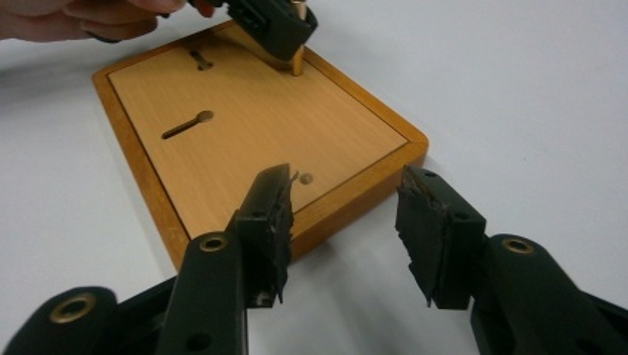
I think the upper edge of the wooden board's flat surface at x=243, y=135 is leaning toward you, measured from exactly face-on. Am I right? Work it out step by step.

Normal (right, down, forward): x=-0.06, y=-0.60, z=-0.80
Result: no

